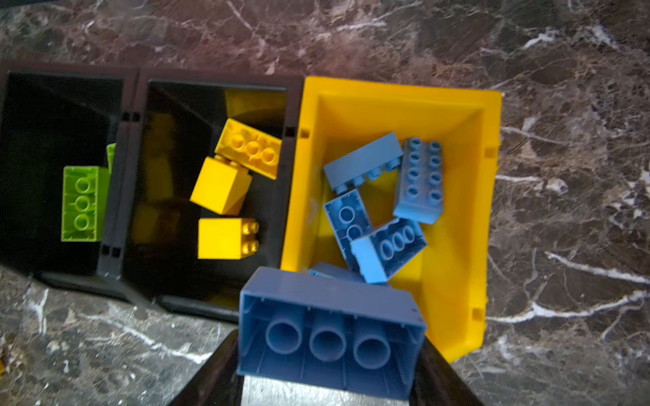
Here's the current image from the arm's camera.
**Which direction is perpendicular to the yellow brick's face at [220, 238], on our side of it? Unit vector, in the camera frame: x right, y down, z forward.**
[-0.06, -0.07, -1.00]

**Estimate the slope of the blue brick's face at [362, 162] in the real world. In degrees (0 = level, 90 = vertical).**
2°.

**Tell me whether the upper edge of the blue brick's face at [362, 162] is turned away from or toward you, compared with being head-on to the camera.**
Away.

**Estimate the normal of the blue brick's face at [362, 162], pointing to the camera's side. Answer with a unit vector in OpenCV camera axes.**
[-0.09, -0.11, -0.99]

